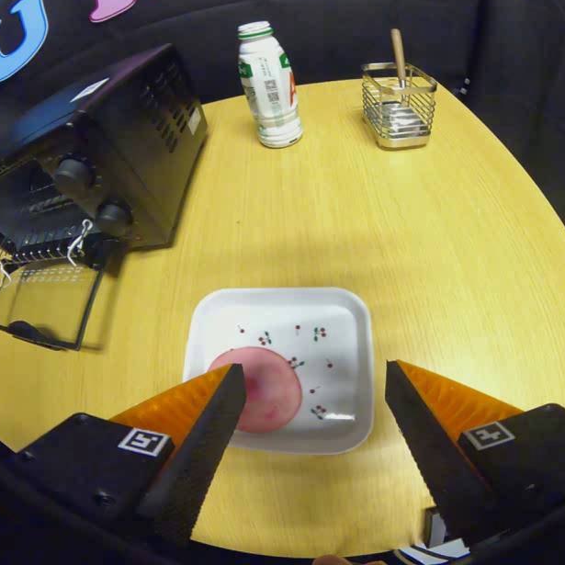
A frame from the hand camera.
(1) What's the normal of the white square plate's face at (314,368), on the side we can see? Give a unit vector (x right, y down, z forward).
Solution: (-0.20, -0.41, -0.89)
